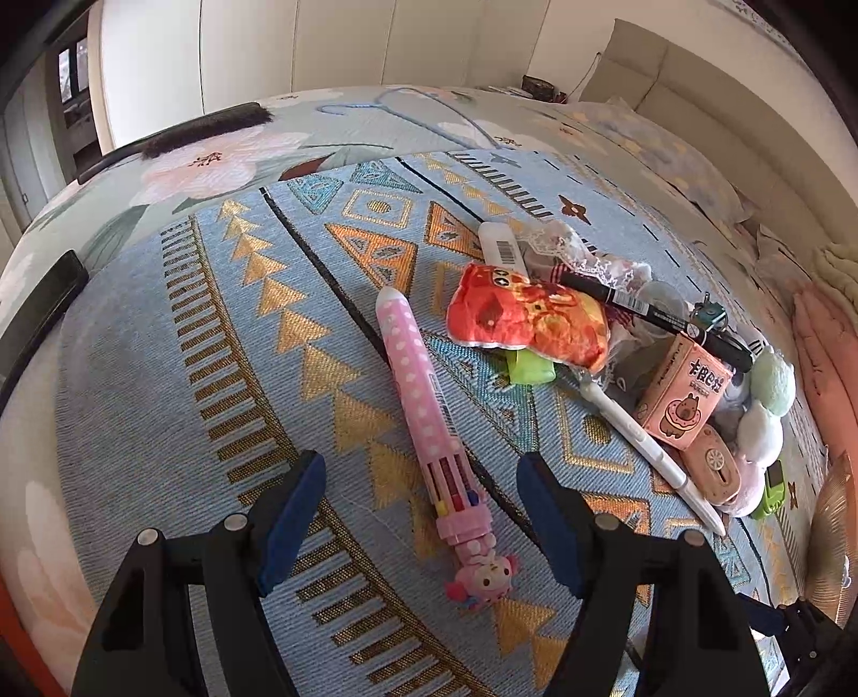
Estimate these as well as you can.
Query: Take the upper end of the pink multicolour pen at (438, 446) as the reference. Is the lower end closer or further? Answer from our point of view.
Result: closer
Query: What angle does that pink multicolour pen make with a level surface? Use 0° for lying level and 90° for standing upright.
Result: 0°
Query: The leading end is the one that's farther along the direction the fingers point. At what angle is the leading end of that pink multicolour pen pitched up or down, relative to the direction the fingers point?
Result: 46° up
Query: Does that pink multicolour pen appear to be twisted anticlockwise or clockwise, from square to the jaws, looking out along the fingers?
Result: anticlockwise
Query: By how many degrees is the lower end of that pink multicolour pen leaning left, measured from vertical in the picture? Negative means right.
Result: -19
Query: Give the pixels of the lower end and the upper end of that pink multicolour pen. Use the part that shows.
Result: (492, 602) and (385, 287)
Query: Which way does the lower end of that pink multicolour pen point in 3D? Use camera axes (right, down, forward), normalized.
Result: x=0.31, y=0.81, z=-0.50
